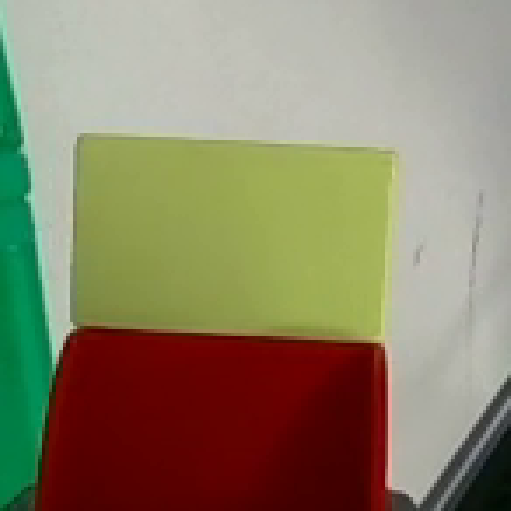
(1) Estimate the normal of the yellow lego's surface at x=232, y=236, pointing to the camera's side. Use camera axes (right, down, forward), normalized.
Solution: [-0.05, 0.03, -1.00]
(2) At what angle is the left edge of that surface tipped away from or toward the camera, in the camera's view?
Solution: 4° away from the camera
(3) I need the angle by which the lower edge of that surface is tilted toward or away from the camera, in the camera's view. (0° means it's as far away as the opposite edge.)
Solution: 1° away from the camera
